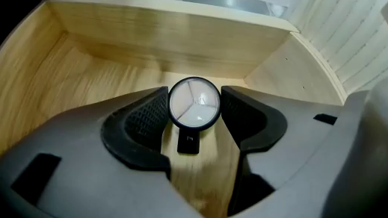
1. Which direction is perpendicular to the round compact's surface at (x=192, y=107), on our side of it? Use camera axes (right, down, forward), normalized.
[-0.01, 0.06, -1.00]
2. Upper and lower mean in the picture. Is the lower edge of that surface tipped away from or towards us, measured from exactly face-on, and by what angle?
3° away from us
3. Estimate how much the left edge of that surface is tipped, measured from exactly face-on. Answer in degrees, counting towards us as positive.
-1
